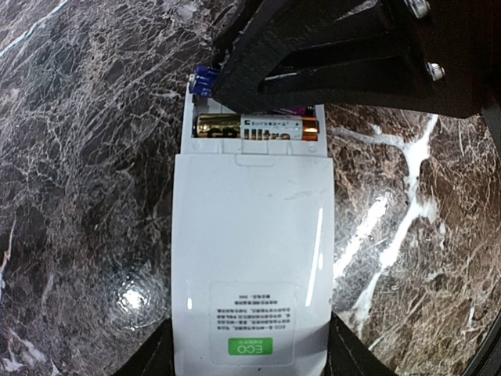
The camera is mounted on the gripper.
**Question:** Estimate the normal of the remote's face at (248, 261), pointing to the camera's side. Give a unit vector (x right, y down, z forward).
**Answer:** x=0.04, y=-0.15, z=-0.99

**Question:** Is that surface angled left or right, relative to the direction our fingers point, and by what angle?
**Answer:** 3° right

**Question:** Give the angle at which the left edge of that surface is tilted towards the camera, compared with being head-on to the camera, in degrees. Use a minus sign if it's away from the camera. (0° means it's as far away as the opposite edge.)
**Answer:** 2

